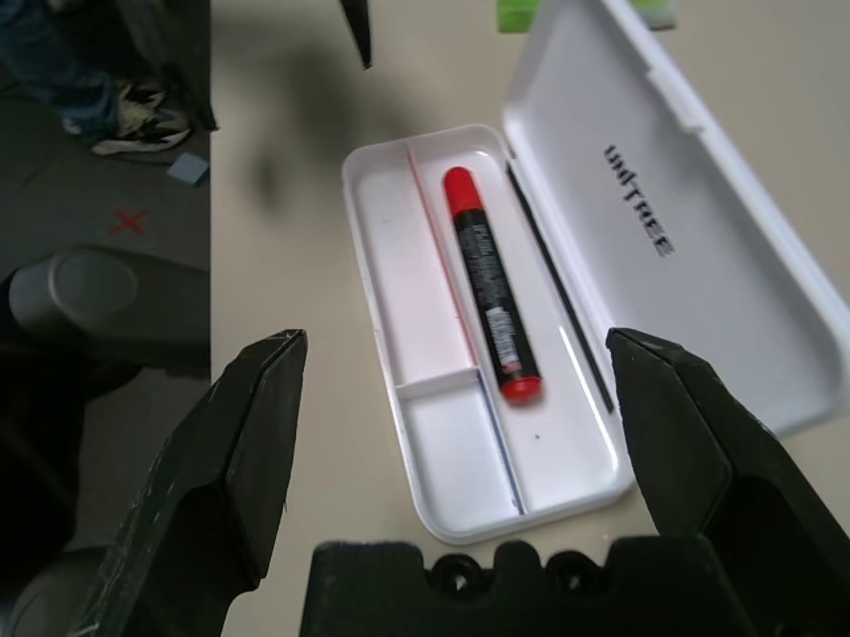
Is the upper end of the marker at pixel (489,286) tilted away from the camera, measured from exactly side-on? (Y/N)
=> Y
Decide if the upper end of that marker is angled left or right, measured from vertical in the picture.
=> Left
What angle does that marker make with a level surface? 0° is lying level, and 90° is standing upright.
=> 0 deg
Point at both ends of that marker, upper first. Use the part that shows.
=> (452,168) and (526,402)
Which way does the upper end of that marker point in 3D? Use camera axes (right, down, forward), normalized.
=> x=-0.21, y=-0.86, z=0.46
